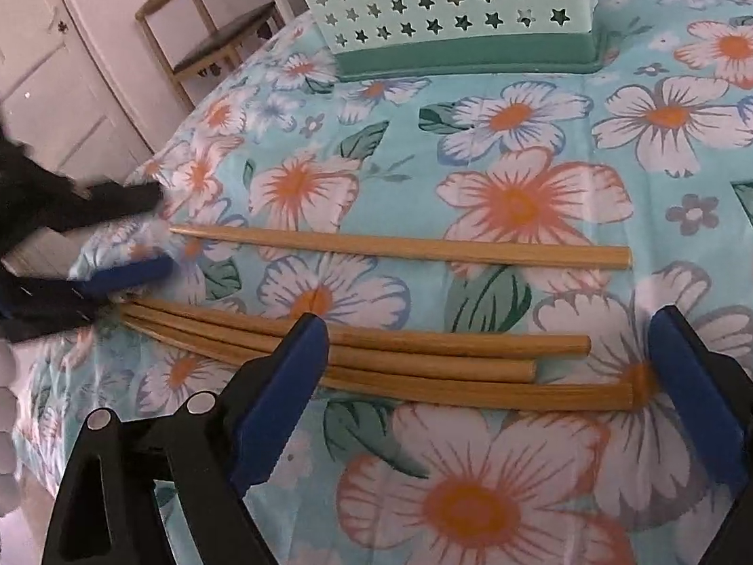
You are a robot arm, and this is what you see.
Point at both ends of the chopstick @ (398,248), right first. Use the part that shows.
(631,258) and (169,227)
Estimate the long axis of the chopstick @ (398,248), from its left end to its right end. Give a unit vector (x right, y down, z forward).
[0.84, 0.09, -0.54]
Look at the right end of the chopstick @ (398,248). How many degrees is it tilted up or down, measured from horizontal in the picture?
Down by 4°.
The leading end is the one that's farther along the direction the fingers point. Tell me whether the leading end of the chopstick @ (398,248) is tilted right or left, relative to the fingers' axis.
Left.
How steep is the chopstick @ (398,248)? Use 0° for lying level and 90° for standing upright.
0°.
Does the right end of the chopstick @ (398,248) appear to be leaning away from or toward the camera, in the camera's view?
Toward the camera.
